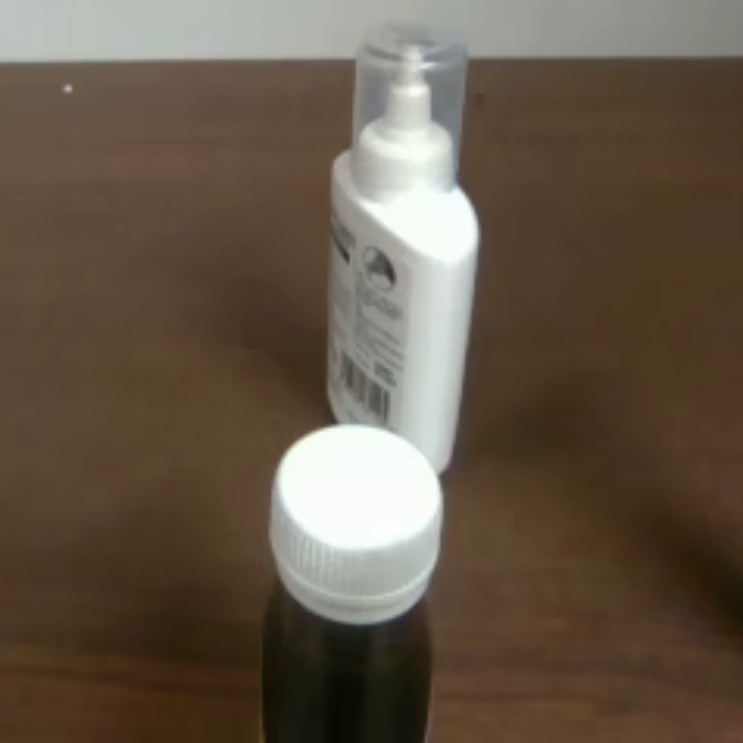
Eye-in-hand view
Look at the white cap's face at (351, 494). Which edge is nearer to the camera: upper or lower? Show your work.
Normal (right, down, forward): [0.07, -0.76, -0.65]
Result: The lower edge.
